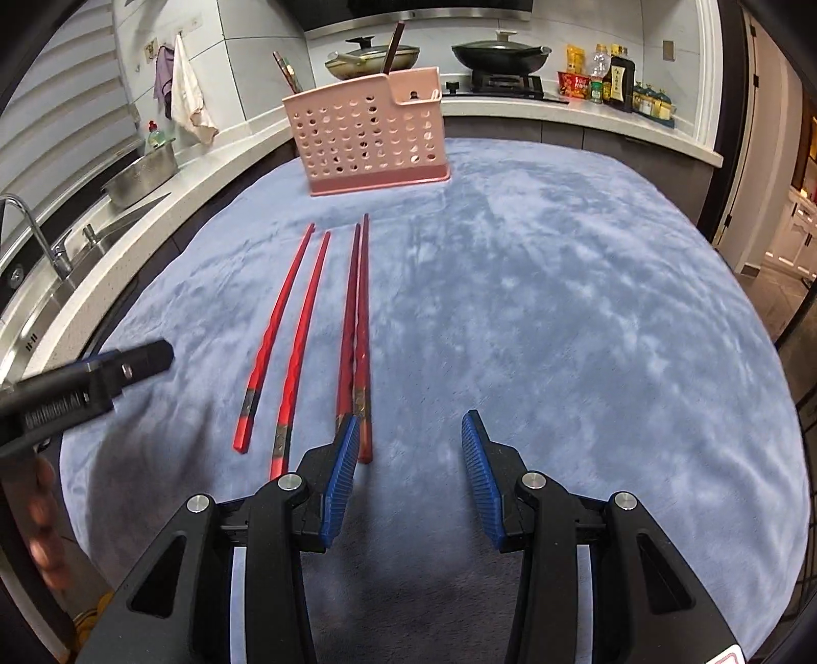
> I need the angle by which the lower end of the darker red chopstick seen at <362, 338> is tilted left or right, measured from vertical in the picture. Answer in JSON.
{"direction": "none", "degrees": 0}
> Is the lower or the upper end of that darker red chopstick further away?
upper
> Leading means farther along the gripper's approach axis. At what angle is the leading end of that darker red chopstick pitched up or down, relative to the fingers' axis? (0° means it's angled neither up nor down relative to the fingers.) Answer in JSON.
{"direction": "up", "degrees": 35}
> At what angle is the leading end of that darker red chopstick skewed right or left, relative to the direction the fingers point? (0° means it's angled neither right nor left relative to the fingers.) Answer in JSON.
{"direction": "left", "degrees": 7}
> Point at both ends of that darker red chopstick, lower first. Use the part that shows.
<365, 463> and <365, 214>
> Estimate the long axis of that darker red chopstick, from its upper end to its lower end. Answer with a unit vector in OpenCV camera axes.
(0.09, 0.74, -0.67)
